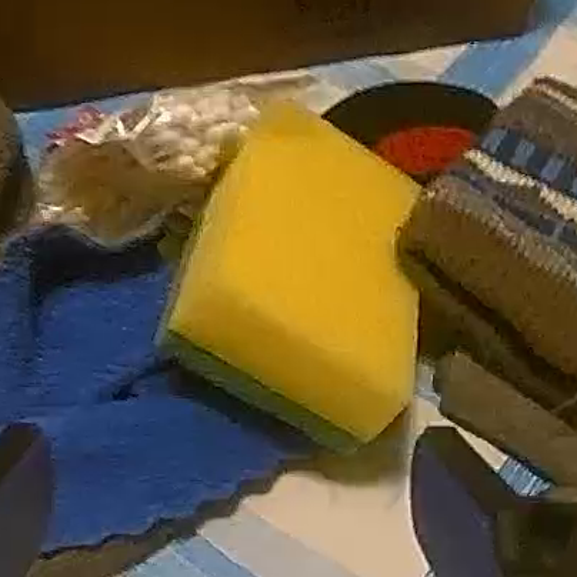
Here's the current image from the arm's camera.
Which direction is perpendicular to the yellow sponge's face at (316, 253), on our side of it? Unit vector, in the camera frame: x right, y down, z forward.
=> (0.52, -0.57, -0.63)
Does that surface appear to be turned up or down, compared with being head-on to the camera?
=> up
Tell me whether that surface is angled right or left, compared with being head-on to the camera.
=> right
